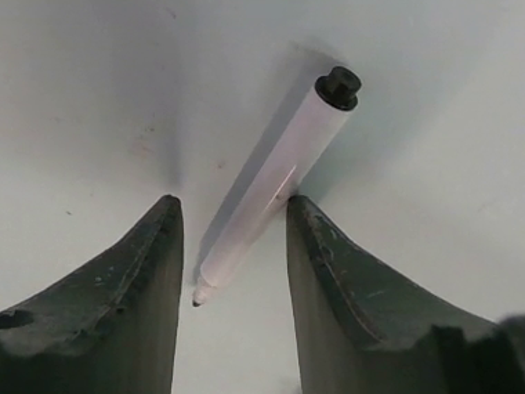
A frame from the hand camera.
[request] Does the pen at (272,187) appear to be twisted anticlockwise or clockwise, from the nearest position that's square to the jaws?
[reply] clockwise
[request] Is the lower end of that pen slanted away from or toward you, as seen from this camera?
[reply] away from me
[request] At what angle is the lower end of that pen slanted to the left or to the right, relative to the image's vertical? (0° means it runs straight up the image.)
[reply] to the left by 35 deg
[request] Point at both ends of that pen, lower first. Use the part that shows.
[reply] (191,304) and (351,71)
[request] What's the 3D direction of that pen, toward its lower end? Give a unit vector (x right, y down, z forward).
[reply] x=-0.44, y=0.64, z=0.63
